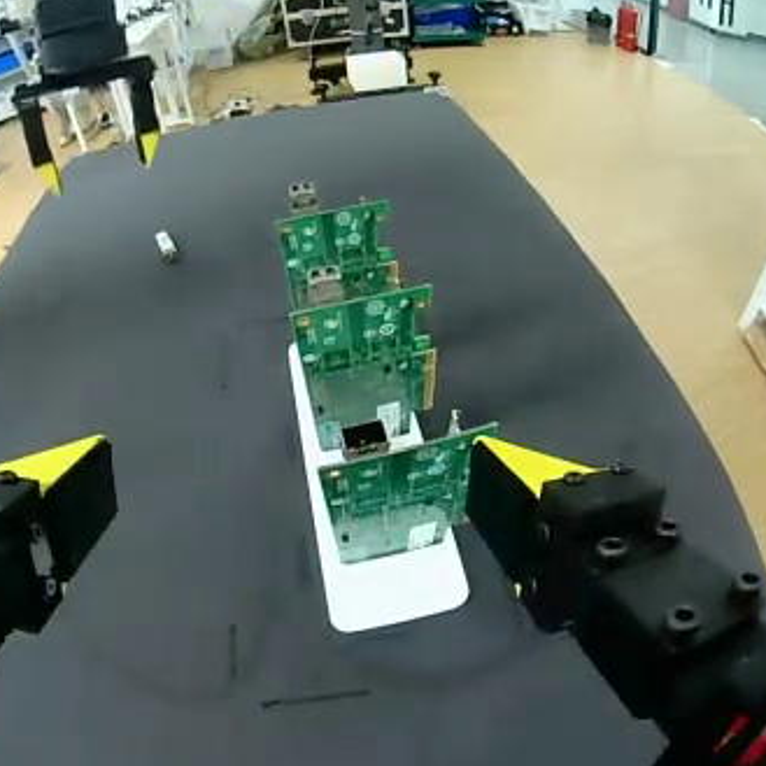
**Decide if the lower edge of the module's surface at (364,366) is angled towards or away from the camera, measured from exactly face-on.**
Away

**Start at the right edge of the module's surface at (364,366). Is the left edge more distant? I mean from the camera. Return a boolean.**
False

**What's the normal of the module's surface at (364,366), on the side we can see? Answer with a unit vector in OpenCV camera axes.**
[0.23, 0.76, -0.60]

